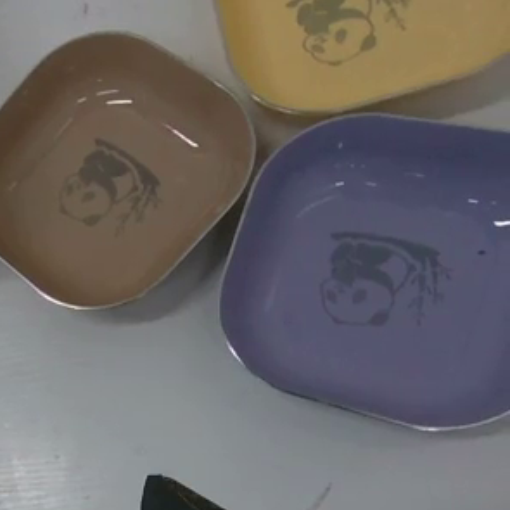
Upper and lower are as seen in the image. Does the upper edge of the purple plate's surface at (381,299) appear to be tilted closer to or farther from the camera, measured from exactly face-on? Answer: farther
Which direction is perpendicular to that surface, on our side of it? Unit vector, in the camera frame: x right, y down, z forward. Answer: (0.05, -0.34, -0.94)
